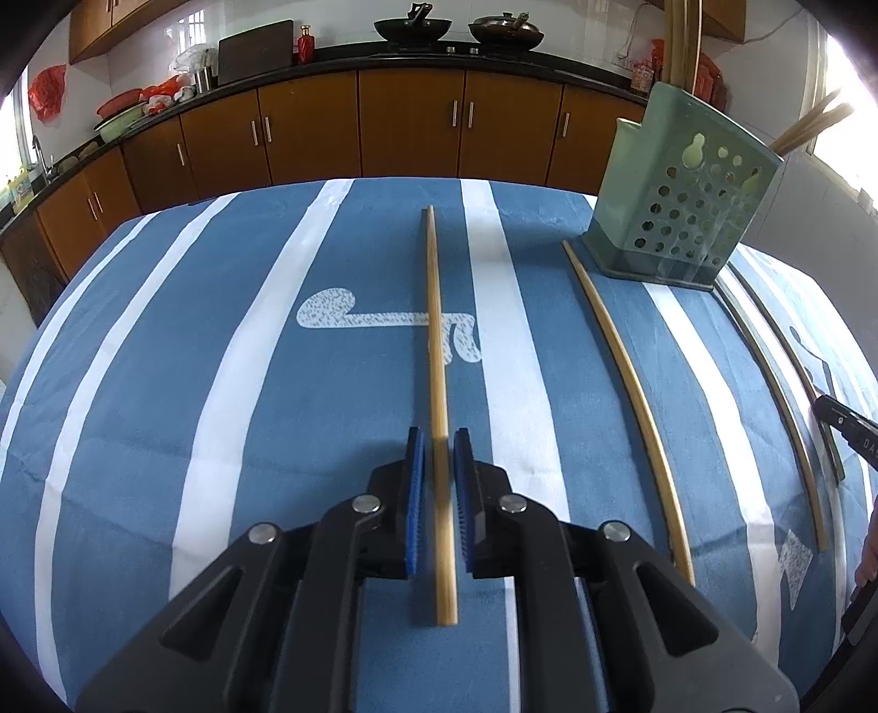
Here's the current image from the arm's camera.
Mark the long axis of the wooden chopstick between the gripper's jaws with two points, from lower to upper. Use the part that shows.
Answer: x=448, y=625 and x=430, y=205
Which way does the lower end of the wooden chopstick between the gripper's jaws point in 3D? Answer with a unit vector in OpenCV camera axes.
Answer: [0.04, 0.78, -0.63]
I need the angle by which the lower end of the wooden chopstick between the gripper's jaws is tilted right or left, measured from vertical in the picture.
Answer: 2 degrees right
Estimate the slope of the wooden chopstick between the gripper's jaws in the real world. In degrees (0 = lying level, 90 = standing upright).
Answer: 0 degrees
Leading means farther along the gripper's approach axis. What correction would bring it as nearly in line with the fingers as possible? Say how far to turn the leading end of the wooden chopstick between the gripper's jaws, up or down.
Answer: Turn it 36 degrees down
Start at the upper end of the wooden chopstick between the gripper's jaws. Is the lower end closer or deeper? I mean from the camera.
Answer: Closer
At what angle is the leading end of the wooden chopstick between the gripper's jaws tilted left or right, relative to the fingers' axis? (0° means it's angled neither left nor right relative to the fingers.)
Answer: 2 degrees left
